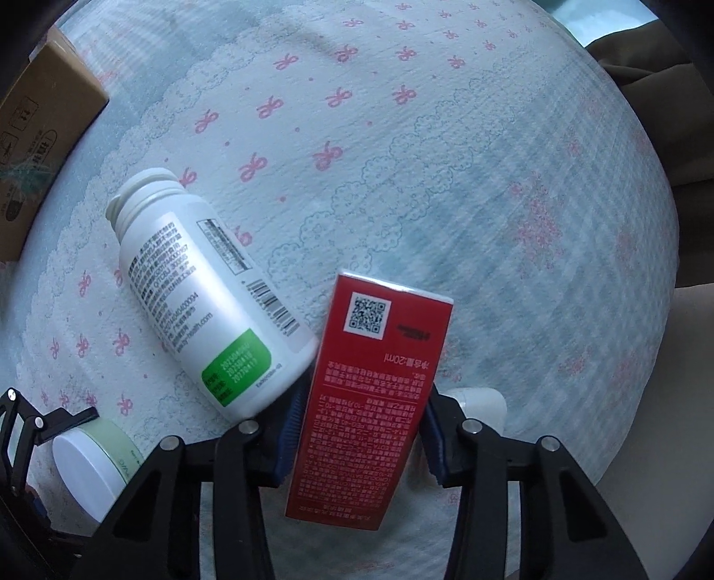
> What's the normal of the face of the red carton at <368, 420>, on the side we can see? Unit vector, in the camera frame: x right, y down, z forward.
(0.00, -0.04, -1.00)
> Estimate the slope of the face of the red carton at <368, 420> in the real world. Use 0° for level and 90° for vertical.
6°
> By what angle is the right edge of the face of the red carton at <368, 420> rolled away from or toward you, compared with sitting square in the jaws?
0°
